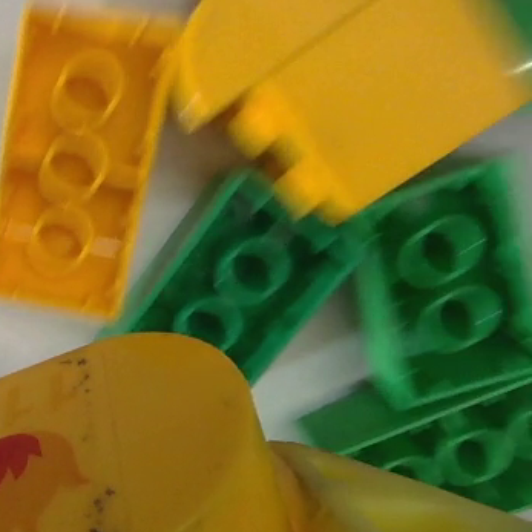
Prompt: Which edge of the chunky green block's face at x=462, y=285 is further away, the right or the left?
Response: the right edge

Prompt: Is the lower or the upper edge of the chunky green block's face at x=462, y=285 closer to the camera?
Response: the upper edge

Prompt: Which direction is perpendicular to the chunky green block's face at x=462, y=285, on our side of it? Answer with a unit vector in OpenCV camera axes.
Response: [0.26, 0.21, -0.94]

